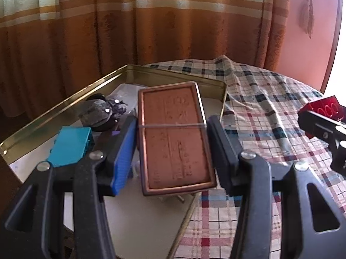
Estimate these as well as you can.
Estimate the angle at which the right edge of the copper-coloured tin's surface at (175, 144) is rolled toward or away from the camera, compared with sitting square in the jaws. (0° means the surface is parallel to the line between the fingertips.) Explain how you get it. Normal (right, down, forward): (-0.07, -0.41, -0.91)
Line between the fingertips: (1.00, 0.00, 0.02)
Result: 5° toward
